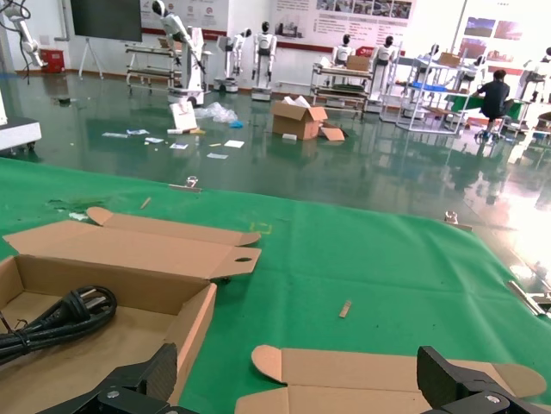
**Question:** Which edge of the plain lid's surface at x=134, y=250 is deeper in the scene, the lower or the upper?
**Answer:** upper

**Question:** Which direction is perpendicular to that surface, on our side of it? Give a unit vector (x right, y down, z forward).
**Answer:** [0.13, -0.98, -0.12]

